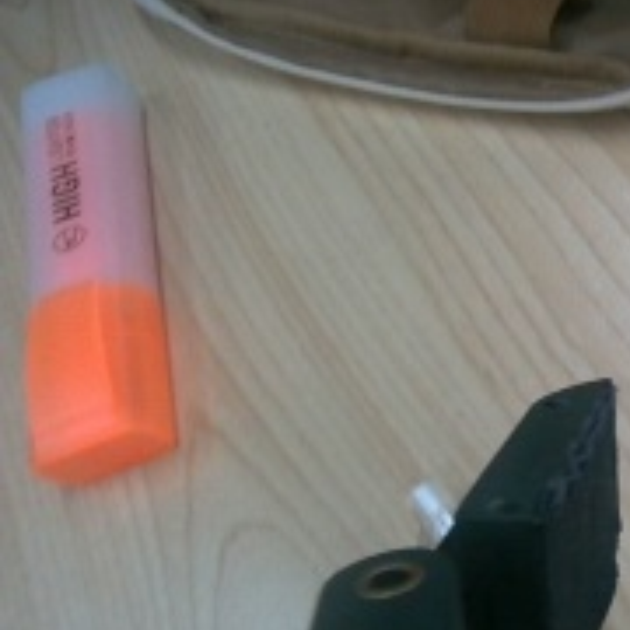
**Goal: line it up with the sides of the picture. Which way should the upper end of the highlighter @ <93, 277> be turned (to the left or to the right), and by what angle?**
Turn it 4° right

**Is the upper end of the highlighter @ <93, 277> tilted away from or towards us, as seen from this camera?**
Away

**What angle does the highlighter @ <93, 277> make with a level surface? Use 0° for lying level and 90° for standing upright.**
1°

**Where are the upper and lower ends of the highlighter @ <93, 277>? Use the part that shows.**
<79, 62> and <106, 479>

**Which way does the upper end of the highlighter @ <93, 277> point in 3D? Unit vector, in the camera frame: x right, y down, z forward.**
(-0.13, -0.77, 0.63)

